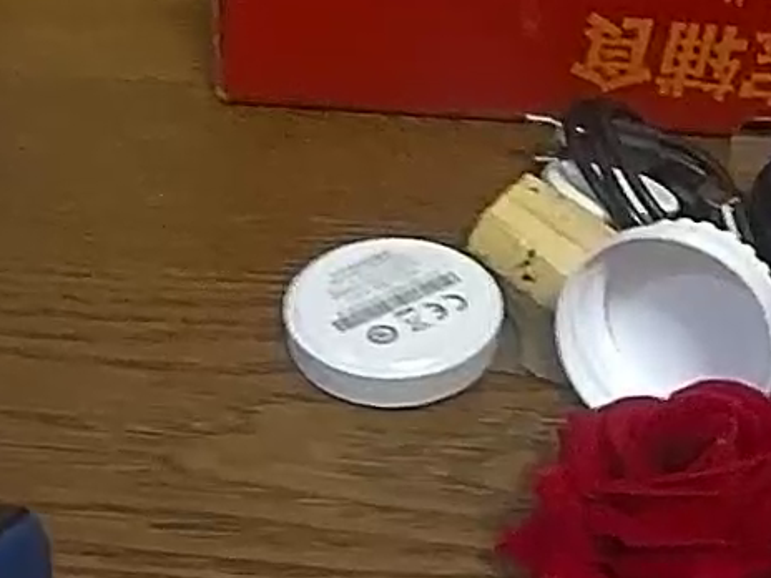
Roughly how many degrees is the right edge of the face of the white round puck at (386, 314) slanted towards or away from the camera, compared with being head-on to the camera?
0 degrees

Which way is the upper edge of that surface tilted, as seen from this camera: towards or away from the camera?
away from the camera

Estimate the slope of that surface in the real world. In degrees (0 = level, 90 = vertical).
4 degrees

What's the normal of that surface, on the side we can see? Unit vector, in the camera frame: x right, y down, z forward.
[0.00, -0.74, -0.67]

